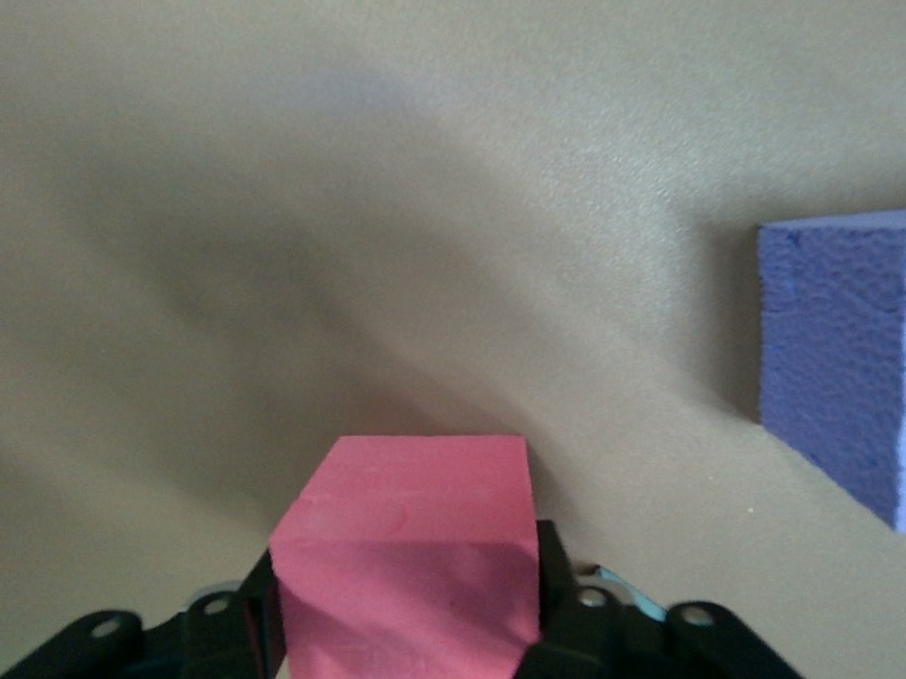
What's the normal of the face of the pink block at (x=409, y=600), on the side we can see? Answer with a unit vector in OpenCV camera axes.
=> x=-0.07, y=0.20, z=-0.98
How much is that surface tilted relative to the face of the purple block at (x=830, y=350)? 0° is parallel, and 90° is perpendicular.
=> 89°
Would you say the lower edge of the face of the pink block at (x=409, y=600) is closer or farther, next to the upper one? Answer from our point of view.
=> Farther
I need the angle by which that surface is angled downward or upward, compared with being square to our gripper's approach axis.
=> 5° downward
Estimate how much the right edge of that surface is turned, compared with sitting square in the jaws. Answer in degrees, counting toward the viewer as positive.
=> 4
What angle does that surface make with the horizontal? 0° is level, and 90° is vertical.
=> 2°
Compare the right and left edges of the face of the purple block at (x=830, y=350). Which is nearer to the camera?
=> The right edge
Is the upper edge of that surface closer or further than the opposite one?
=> Closer
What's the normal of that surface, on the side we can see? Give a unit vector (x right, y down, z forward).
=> x=-0.99, y=0.10, z=0.11
